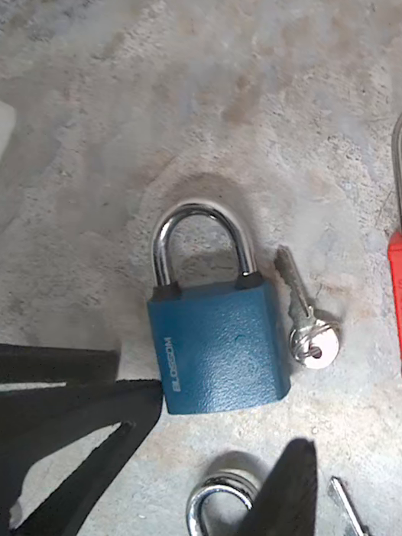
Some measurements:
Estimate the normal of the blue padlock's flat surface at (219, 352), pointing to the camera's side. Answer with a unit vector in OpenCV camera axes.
[-0.40, 0.28, -0.87]

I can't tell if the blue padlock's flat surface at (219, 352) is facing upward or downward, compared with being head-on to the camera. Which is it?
downward

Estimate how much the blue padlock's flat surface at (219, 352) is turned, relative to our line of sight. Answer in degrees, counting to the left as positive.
23

